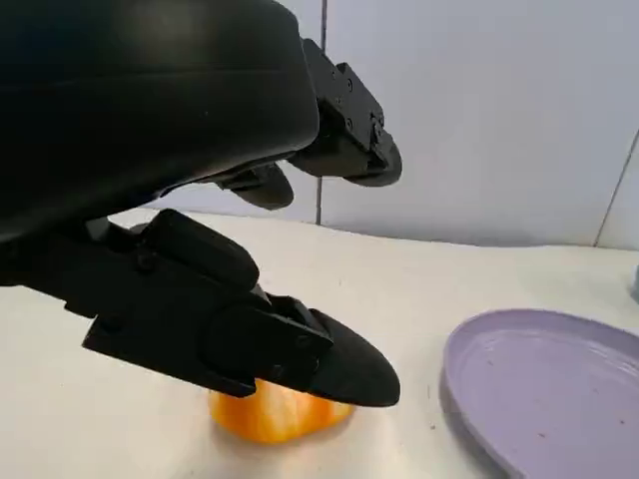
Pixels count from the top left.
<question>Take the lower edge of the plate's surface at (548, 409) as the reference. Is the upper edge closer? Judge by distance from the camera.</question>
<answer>No.</answer>
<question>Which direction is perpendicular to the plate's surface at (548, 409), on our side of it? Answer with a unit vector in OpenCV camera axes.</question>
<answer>(0.04, -0.91, -0.42)</answer>
